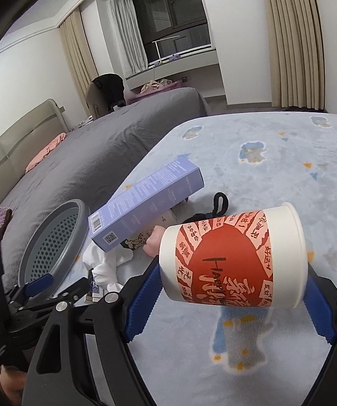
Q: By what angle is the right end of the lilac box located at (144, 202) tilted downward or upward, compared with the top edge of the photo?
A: Up by 33°
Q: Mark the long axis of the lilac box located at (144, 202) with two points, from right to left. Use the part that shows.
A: (199, 169) and (91, 238)
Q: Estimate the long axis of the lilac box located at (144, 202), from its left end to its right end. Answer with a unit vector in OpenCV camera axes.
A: x=0.85, y=-0.52, z=0.10
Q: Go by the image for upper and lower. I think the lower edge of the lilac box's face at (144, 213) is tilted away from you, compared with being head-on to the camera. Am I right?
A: Yep
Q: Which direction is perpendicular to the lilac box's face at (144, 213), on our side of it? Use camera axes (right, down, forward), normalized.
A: x=0.36, y=0.46, z=-0.81
